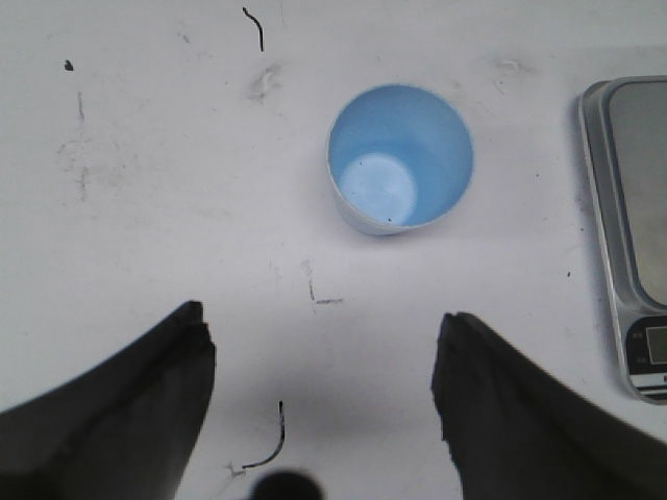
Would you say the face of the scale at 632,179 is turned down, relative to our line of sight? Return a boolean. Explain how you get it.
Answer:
Normal (right, down, forward): x=0.01, y=-0.12, z=-0.99
Result: False
